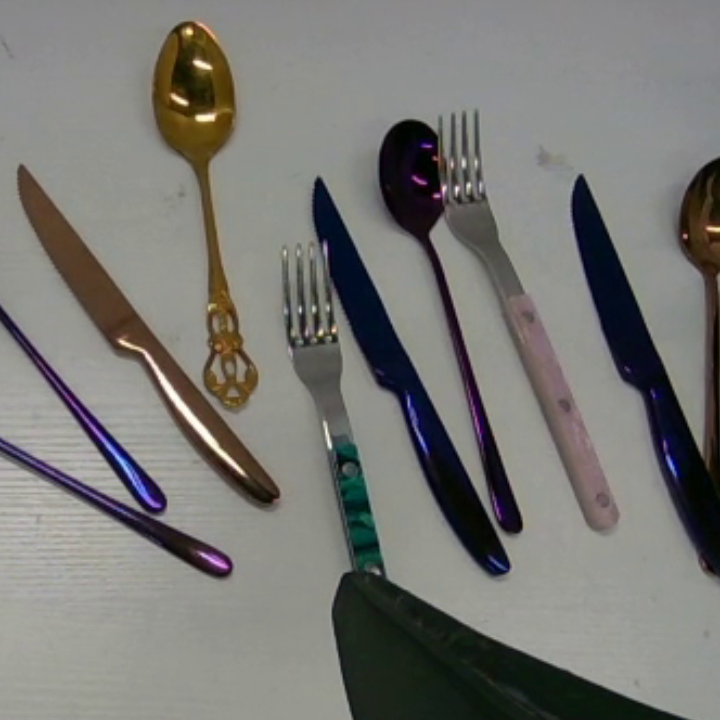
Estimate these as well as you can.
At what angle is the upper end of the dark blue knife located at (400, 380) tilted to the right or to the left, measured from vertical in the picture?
left by 26 degrees
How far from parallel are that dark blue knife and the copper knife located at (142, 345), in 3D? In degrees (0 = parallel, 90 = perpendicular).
16 degrees
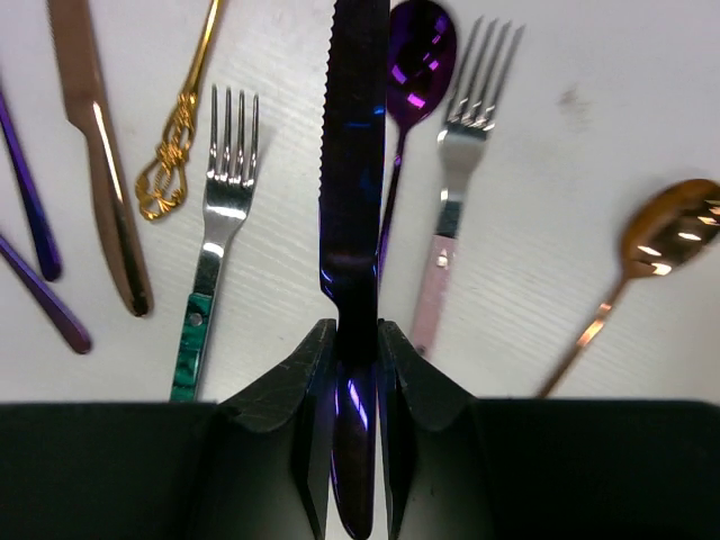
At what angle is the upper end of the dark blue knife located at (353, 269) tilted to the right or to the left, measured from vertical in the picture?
left by 1 degree
